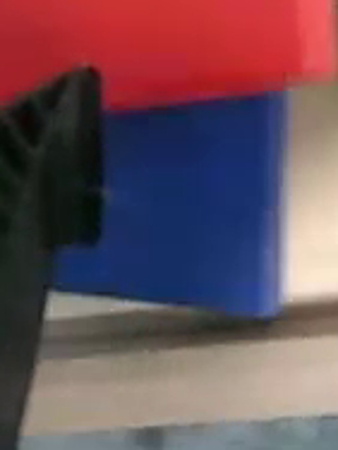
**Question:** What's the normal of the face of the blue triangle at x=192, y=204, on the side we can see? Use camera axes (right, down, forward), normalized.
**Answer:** [-0.30, 0.19, -0.93]

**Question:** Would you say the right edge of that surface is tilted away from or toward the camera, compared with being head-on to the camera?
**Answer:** toward

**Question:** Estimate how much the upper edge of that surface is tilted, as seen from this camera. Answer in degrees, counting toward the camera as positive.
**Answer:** 10

